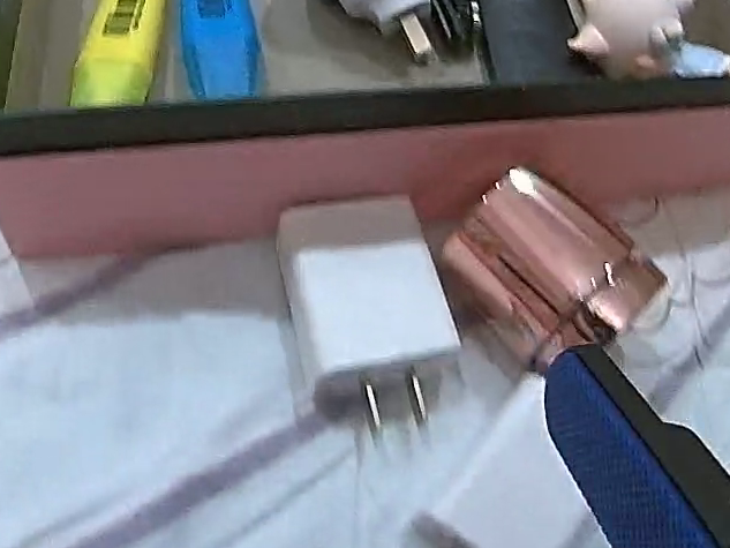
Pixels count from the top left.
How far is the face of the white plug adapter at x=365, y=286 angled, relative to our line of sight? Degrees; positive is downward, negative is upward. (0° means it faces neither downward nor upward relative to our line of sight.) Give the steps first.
Normal (right, down, forward): [0.12, -0.49, -0.86]
Result: -28
